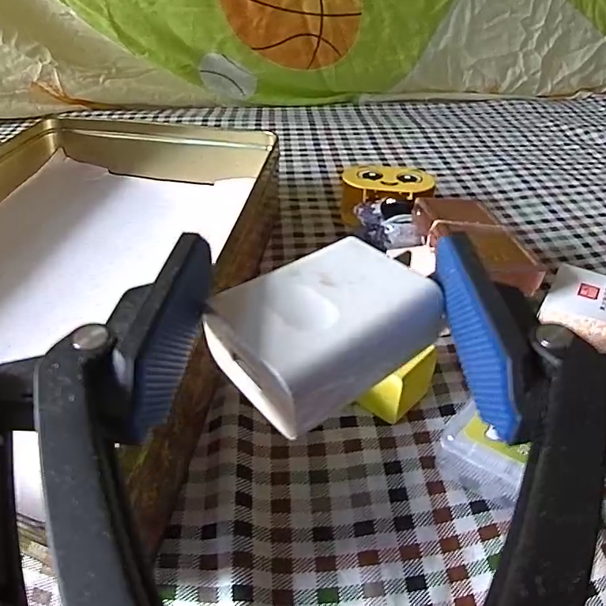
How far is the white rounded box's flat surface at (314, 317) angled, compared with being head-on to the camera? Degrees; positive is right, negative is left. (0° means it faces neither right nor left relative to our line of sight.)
0
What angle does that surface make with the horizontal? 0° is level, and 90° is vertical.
5°
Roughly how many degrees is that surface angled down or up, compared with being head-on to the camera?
up by 43°
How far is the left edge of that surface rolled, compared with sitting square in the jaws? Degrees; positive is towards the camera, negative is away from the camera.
0
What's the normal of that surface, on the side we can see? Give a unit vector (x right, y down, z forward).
[-0.02, -0.71, -0.71]
